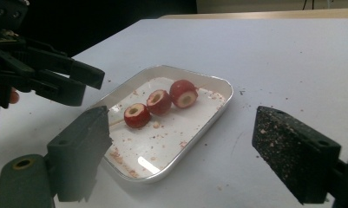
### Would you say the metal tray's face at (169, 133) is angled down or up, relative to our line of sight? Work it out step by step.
Normal (right, down, forward): [-0.23, -0.76, -0.61]
Result: Up

